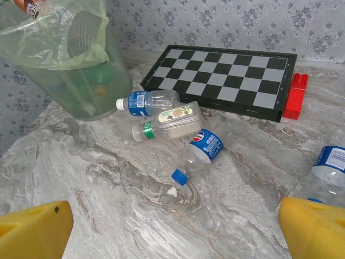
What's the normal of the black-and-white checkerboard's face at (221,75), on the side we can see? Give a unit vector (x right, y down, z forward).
[-0.24, -0.57, -0.79]
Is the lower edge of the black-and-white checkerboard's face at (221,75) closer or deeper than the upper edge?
Closer.
